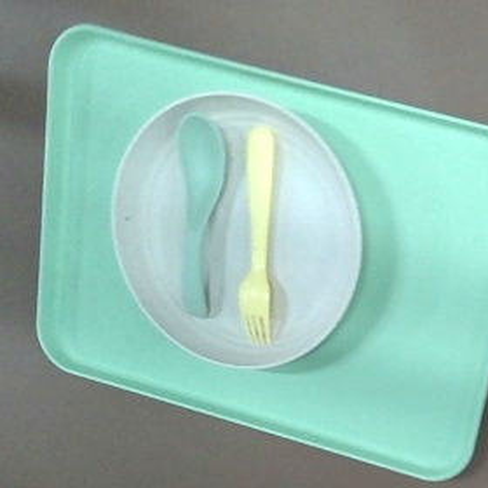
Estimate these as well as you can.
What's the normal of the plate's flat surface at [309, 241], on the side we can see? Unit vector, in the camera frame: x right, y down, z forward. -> (-0.49, 0.02, -0.87)
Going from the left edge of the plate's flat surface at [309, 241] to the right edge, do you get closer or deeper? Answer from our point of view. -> closer
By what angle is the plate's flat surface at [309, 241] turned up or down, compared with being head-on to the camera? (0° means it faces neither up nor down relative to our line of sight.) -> 1 degree down
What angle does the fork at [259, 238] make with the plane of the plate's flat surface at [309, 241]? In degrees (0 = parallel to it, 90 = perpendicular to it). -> 1 degree
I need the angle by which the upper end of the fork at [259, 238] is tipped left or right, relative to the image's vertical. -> 3 degrees right
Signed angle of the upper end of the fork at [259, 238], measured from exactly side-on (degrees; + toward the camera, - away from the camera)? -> 3
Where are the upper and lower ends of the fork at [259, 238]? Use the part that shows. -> [264, 127] and [254, 343]
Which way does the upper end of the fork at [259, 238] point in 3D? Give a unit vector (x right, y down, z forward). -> (0.08, -0.99, -0.06)
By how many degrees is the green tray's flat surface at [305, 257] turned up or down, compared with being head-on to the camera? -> 2 degrees down
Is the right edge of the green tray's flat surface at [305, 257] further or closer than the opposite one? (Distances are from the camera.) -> closer
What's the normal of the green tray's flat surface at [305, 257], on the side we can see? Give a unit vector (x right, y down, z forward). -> (-0.55, 0.02, -0.83)
